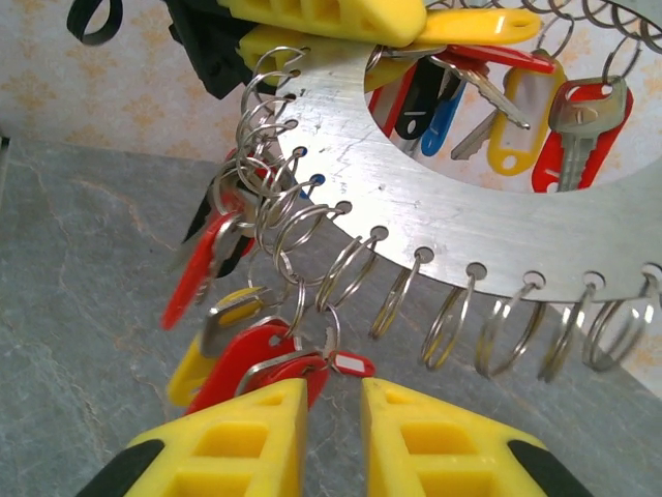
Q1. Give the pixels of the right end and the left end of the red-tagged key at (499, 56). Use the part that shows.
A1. (555, 66) and (446, 46)

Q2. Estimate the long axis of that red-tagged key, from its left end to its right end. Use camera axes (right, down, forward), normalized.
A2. (0.96, 0.01, 0.27)

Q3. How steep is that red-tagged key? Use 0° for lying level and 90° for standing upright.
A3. 10°

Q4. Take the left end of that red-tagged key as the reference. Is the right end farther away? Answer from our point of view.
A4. yes

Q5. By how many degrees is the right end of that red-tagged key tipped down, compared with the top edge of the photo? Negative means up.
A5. 10

